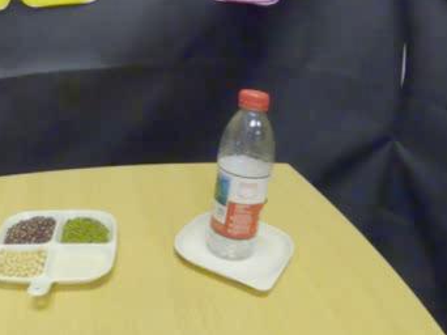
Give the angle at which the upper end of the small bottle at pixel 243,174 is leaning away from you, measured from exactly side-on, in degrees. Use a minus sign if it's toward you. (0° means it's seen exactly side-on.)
-13
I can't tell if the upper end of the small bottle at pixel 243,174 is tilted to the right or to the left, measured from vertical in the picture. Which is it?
right
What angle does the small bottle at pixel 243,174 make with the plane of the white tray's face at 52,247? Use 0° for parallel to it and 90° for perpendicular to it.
78°
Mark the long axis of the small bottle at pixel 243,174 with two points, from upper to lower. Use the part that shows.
254,89 and 227,259
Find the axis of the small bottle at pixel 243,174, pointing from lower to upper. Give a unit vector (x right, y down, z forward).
[0.14, -0.97, -0.20]
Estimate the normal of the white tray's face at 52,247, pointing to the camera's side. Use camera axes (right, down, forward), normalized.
[0.09, -0.91, -0.40]
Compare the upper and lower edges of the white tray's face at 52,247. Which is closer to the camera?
lower
